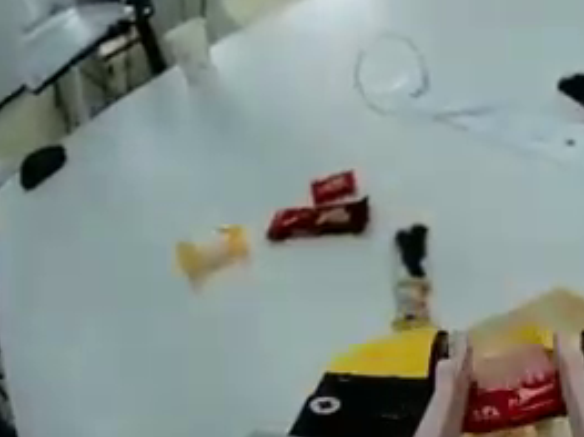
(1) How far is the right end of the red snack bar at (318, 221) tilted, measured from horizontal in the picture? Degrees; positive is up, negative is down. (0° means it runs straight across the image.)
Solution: 5
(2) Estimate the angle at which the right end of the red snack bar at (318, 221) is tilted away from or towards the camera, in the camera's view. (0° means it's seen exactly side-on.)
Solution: 22° towards
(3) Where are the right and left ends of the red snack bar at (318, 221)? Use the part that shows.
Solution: (370, 216) and (265, 226)
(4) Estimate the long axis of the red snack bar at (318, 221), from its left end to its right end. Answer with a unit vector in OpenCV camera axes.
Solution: (0.90, -0.10, -0.42)
